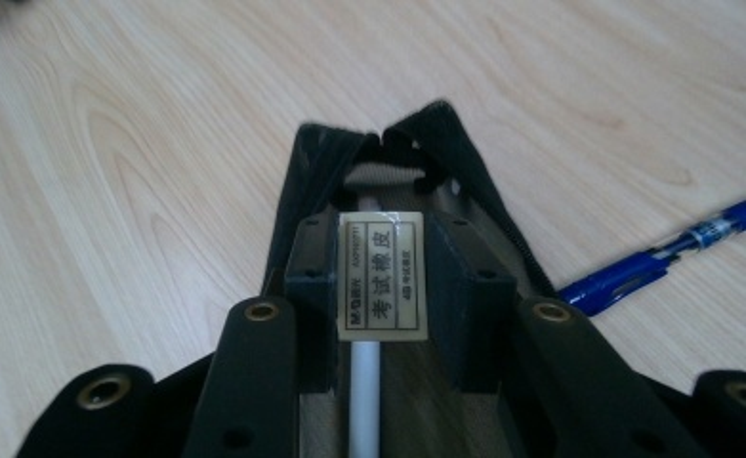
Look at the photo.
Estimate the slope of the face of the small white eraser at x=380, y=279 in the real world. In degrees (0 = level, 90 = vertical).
6 degrees
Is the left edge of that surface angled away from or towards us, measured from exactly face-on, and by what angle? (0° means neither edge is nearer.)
Towards by 5 degrees
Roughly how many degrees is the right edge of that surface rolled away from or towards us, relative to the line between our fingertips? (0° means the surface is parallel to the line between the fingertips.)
Towards by 1 degree
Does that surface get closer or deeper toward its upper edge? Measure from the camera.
Deeper
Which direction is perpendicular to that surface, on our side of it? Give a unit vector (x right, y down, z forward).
x=0.07, y=-0.34, z=-0.94
